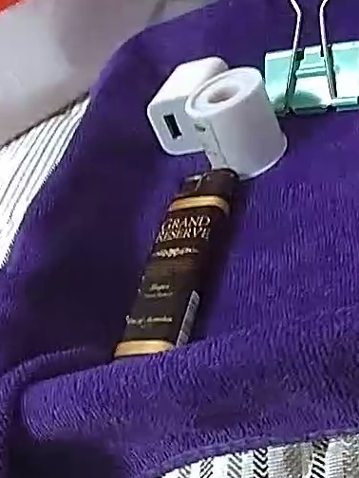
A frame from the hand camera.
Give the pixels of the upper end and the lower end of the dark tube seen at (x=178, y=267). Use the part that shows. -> (x=219, y=166) and (x=145, y=371)
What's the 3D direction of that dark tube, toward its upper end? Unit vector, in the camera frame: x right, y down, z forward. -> (0.29, -0.73, 0.62)
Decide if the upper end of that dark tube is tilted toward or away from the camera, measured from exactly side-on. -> Away from the camera
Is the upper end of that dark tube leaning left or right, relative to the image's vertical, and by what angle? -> 20 degrees right
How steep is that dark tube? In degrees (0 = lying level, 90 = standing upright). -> 1 degree
